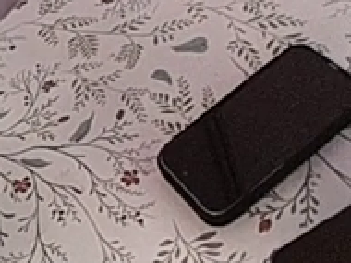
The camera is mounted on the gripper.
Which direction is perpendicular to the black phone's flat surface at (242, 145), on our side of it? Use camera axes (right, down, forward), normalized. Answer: (-0.23, -0.64, -0.73)
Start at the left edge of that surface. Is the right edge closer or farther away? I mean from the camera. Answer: Closer
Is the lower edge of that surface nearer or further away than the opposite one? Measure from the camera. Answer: Nearer
